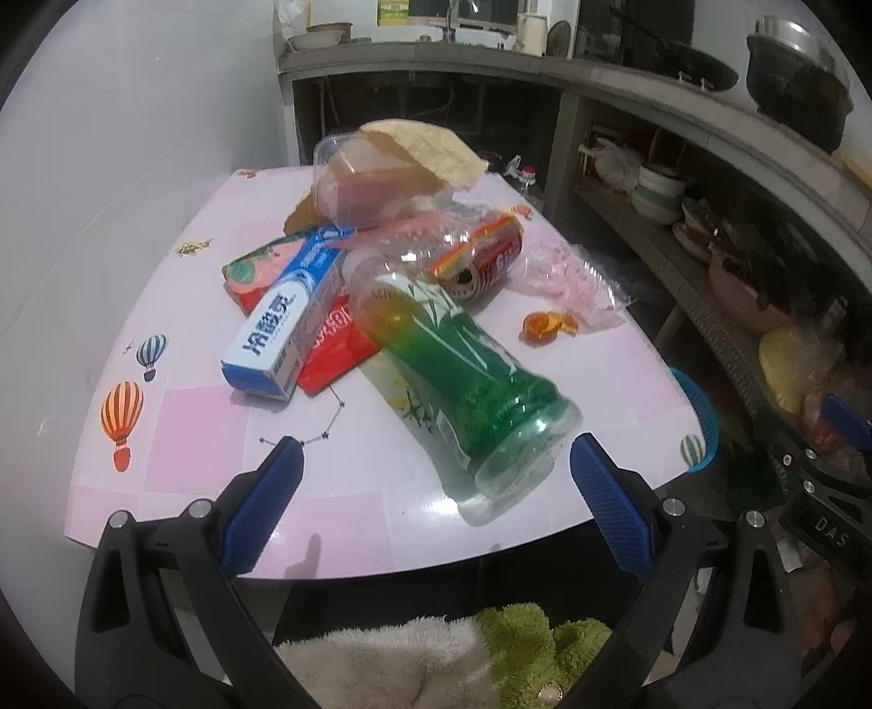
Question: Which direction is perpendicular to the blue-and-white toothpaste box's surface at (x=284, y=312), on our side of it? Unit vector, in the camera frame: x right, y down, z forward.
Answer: (0.04, -0.67, -0.74)

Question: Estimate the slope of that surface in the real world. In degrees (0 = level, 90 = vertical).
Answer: 2 deg

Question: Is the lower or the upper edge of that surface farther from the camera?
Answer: The upper edge

